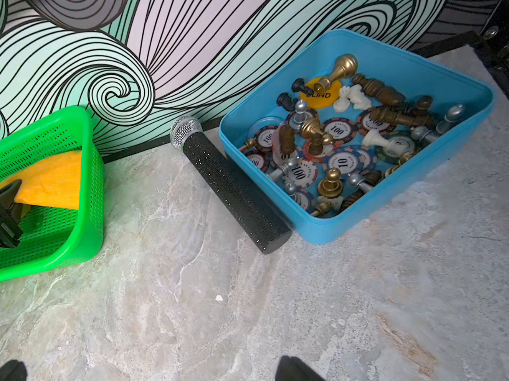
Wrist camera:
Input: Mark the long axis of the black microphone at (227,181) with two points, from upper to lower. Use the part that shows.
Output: (174,121) and (284,244)
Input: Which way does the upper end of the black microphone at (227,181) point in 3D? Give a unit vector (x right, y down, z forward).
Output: (-0.64, -0.68, 0.37)
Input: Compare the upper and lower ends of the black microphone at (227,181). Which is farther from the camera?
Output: Upper.
